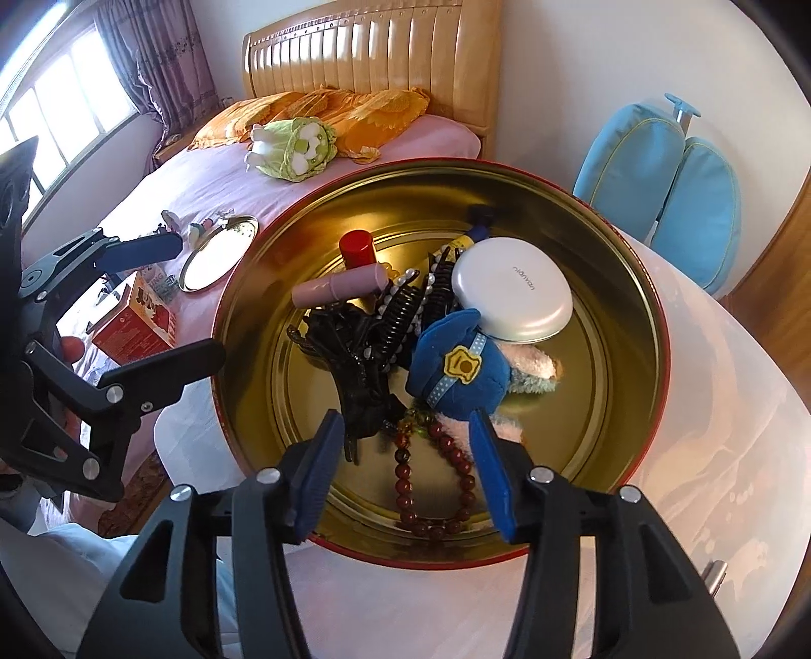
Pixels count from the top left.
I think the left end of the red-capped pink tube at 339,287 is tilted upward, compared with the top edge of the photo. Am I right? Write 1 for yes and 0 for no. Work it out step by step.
Ends: left 292,299; right 387,275
Result: 0

